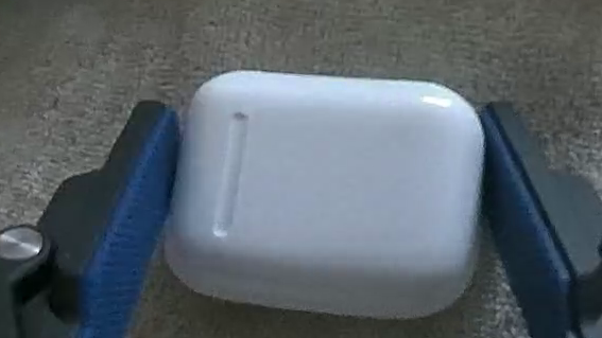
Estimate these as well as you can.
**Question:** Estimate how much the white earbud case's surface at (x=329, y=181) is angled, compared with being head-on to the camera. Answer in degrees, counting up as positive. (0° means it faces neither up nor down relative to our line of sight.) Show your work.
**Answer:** Normal (right, down, forward): (-0.19, -0.20, -0.96)
Result: 10

